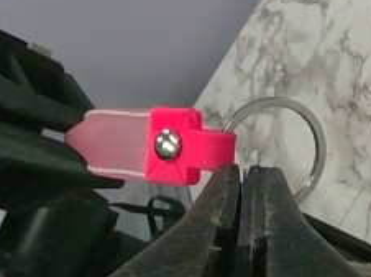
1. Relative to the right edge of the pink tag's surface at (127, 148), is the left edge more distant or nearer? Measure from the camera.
More distant
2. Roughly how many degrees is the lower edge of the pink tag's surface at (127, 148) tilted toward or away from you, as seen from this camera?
Away by 5 degrees
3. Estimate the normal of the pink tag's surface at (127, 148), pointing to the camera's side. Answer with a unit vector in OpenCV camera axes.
[-0.62, 0.06, -0.78]
